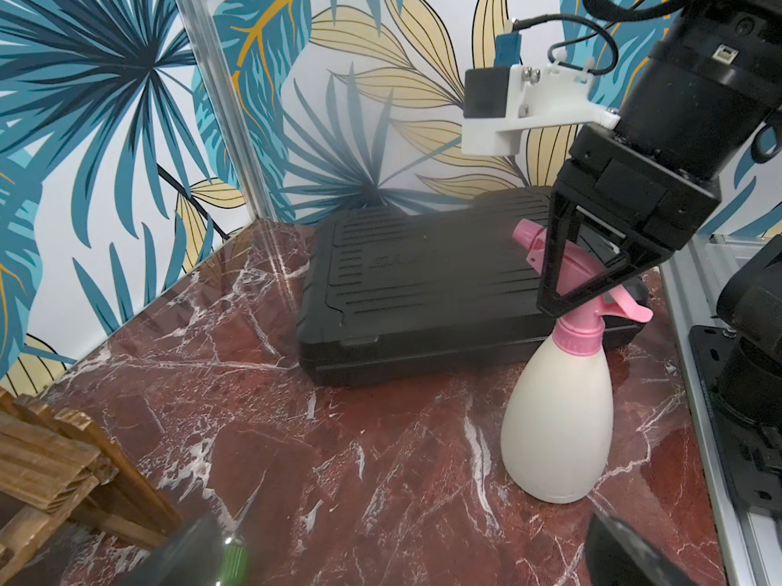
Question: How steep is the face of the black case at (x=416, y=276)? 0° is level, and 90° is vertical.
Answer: 1°

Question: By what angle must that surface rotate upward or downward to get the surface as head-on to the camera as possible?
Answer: turn it downward by 55°

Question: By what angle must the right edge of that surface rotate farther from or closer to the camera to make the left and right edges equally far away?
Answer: turn it farther from the camera by 7°

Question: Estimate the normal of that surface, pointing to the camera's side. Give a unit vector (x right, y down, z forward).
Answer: (-0.11, -0.80, -0.60)

